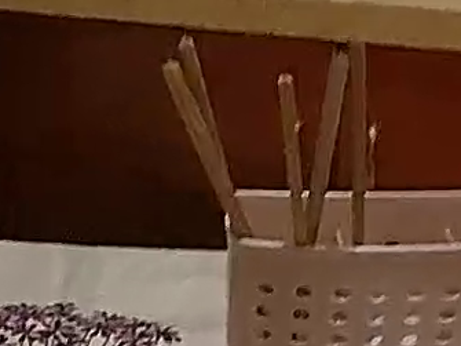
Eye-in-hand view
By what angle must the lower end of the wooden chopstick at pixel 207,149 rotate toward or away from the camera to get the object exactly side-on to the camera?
turn it toward the camera by 35°
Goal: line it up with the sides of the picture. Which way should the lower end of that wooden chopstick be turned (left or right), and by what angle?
turn it left by 24°
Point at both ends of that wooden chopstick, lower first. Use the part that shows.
246,237 and 168,60
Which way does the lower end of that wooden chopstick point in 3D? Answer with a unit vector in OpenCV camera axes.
(0.32, 0.74, 0.60)
